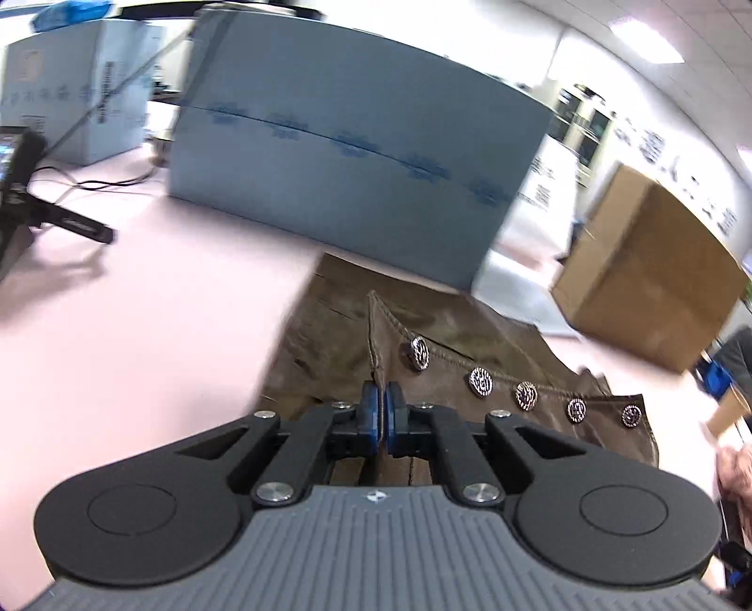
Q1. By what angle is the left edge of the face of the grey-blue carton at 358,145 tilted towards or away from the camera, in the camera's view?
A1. Away by 8 degrees.

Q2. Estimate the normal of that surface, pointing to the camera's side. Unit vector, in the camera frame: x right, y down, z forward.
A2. [-0.09, 0.55, -0.83]

